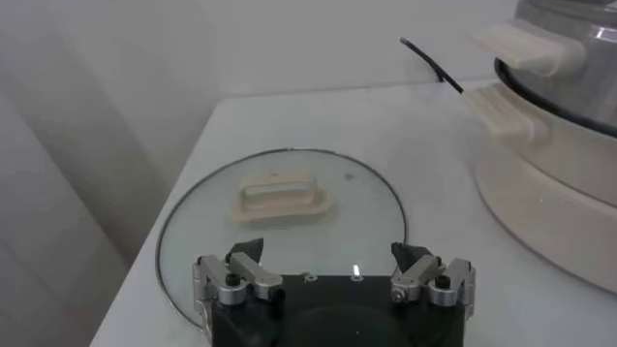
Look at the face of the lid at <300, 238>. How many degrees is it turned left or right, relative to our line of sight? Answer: 6° left.
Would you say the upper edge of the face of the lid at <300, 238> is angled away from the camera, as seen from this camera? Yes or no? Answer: Yes.
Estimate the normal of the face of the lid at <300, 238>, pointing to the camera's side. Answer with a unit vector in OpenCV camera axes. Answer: [-0.07, -0.75, -0.66]
